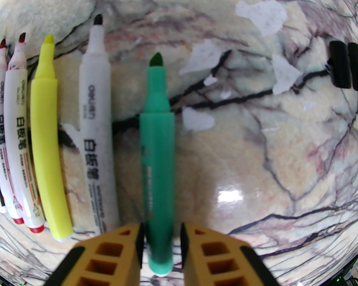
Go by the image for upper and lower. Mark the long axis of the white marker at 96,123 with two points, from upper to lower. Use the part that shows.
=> 100,14 and 109,233
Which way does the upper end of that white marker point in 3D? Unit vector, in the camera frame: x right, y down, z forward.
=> [-0.01, -0.99, -0.17]
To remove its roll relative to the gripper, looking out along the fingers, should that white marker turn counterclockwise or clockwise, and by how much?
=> turn it CW by 2 degrees
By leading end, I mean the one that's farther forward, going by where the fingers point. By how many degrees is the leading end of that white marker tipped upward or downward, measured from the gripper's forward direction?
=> up by 71 degrees
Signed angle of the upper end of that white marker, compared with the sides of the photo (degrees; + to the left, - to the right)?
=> 3
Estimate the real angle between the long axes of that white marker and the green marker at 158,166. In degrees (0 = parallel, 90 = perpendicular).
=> 0 degrees
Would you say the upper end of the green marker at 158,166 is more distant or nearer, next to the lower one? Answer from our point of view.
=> nearer
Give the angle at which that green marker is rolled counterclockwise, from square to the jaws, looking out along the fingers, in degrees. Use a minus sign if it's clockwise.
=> 2
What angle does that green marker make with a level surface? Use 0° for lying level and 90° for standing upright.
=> 2 degrees
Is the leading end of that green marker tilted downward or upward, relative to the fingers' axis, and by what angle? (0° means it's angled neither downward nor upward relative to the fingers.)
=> up by 71 degrees
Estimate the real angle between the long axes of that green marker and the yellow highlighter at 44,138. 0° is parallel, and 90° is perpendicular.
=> 3 degrees
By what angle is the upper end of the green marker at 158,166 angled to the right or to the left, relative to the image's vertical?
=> left by 2 degrees
